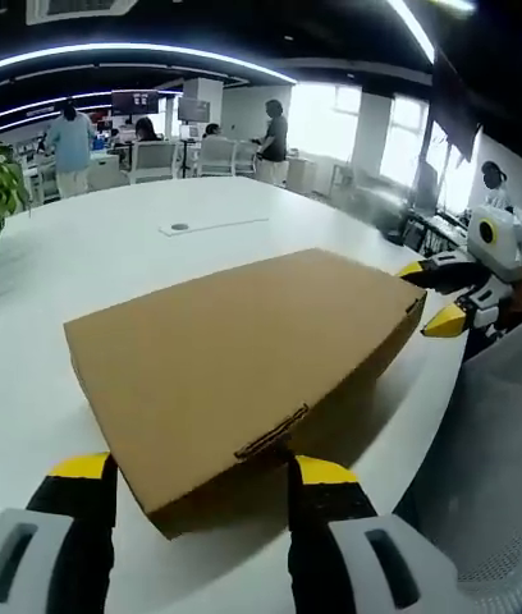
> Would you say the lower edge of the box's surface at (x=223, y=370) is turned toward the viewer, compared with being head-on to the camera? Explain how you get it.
Normal (right, down, forward): x=0.06, y=-0.85, z=-0.52
Result: yes
